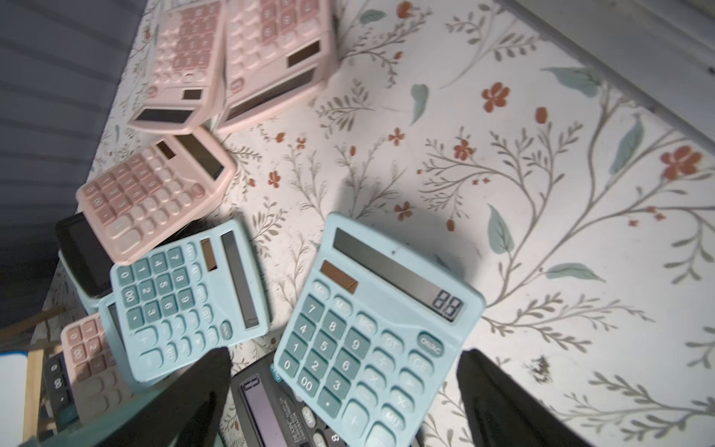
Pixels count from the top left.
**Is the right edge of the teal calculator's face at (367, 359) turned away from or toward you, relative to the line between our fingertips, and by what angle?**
toward me by 25 degrees

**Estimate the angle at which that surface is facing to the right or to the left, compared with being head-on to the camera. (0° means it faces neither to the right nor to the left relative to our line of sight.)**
to the left by 23 degrees

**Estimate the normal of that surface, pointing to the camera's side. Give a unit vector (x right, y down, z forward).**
[-0.39, -0.04, -0.92]

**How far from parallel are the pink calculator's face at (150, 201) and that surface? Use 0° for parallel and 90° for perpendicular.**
34 degrees

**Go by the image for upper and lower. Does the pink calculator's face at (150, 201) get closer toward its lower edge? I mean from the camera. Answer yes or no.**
yes

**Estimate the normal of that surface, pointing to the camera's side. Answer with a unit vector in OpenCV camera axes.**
[0.04, -0.45, -0.89]

